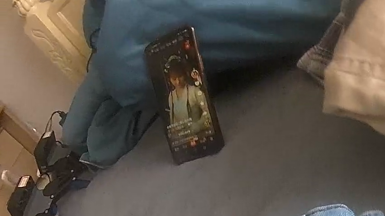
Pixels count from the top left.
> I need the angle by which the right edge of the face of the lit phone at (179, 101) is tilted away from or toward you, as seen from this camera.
34° toward.
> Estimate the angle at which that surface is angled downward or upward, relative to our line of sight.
11° down.
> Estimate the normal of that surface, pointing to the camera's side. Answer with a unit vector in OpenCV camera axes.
(-0.52, 0.17, -0.84)
